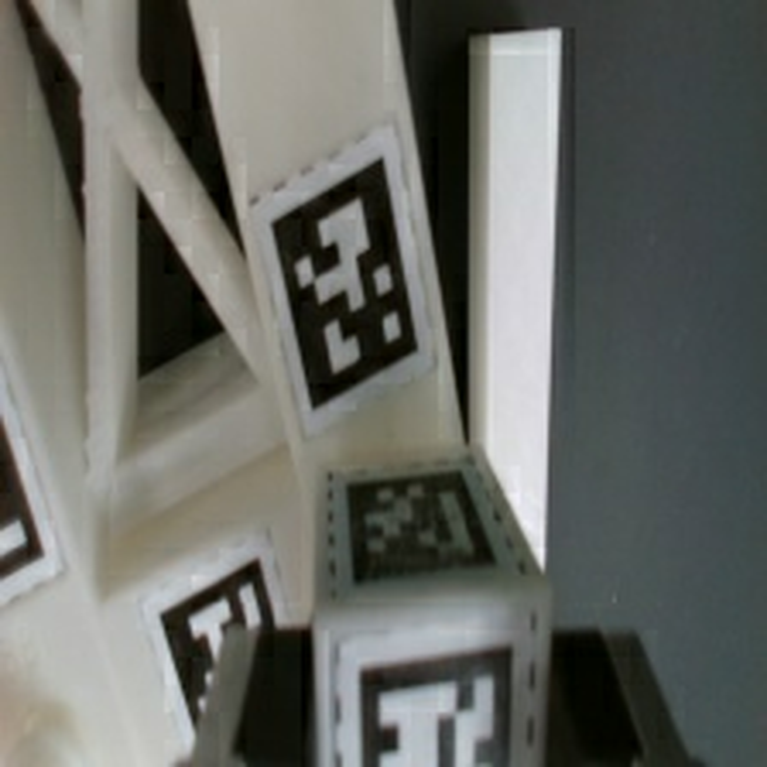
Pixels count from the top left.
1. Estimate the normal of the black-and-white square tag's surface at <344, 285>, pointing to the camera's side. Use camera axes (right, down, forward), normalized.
[0.04, 0.31, -0.95]
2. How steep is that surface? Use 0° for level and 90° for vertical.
1 deg
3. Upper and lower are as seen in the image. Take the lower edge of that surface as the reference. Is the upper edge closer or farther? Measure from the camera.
closer
